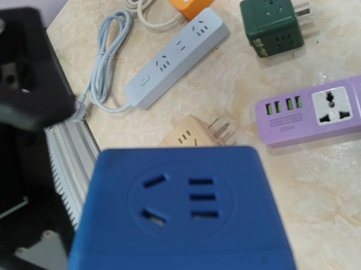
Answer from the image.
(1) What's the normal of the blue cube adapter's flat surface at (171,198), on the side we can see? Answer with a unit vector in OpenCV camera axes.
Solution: (0.02, -0.79, -0.61)
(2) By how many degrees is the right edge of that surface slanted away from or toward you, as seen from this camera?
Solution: 0°
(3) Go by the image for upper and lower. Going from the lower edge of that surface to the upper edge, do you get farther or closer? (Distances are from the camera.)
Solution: farther
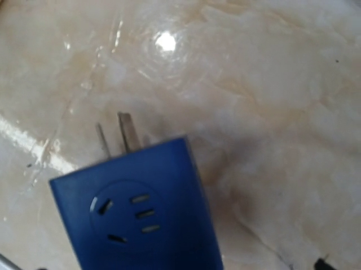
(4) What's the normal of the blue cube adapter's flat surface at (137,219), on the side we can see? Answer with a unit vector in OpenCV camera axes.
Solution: (0.01, 0.04, -1.00)
